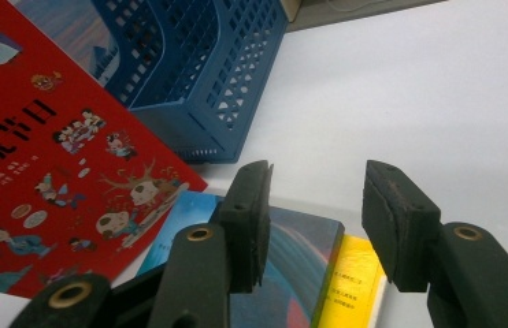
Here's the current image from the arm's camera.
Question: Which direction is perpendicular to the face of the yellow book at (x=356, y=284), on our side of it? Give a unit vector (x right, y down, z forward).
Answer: (-0.42, -0.53, -0.74)

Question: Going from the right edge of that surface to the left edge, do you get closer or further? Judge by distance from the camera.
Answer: further

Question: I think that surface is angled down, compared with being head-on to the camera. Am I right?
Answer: no

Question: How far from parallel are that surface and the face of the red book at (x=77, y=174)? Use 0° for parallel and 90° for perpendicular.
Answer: 85 deg

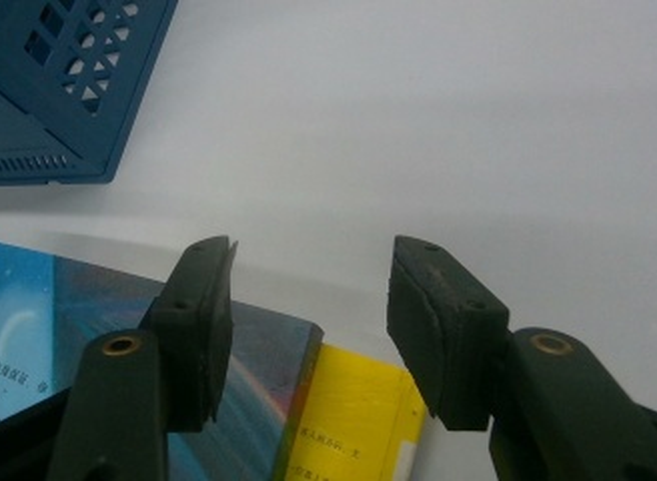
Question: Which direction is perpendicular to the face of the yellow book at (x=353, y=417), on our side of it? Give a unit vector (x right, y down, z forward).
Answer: (-0.17, -0.38, -0.91)

